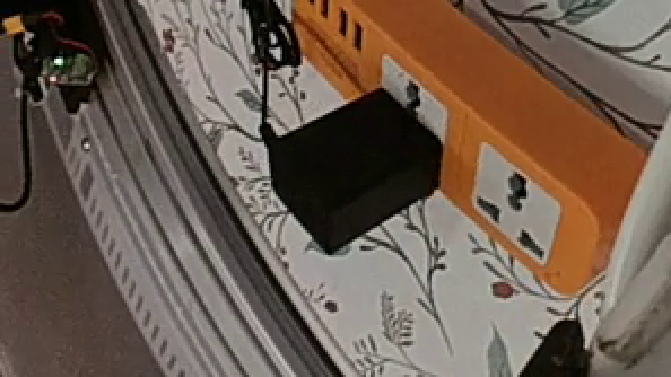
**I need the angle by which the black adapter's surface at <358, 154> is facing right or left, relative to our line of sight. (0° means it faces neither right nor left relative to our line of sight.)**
left by 1 degree

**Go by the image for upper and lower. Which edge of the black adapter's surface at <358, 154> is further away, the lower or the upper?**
upper

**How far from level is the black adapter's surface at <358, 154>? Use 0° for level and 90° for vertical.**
57 degrees

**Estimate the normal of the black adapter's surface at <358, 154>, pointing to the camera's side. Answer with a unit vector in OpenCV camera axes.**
(-0.04, -0.49, -0.87)

